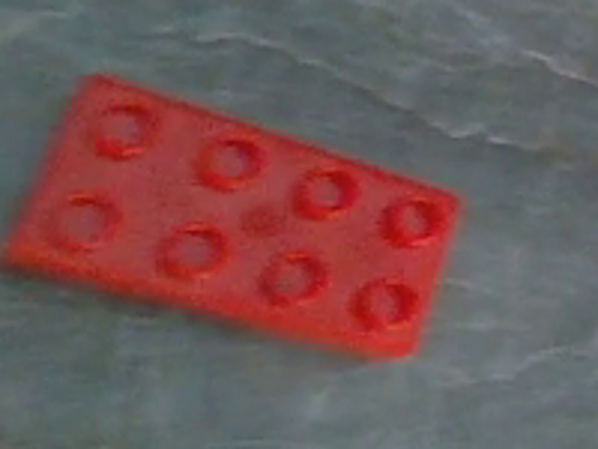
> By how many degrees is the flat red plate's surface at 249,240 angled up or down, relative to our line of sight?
7° up
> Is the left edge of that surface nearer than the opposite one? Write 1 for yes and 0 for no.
1
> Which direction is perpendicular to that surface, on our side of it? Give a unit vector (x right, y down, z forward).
(0.22, -0.13, -0.97)
